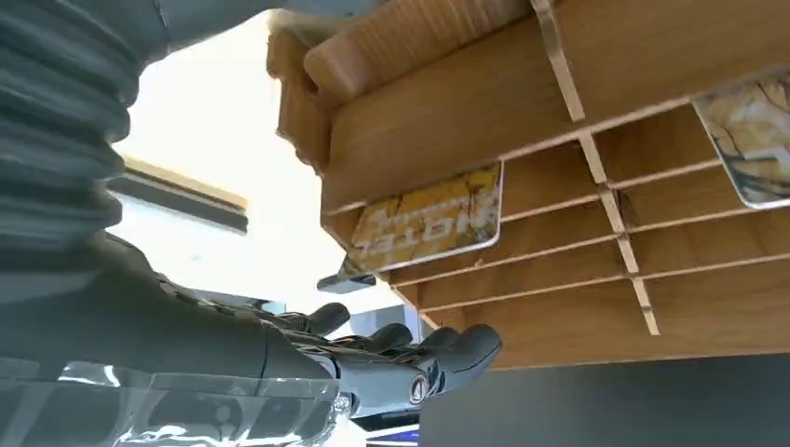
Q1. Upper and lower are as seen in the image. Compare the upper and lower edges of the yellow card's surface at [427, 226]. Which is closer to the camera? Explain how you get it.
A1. Normal (right, down, forward): x=-0.50, y=-0.70, z=-0.51
Result: the lower edge

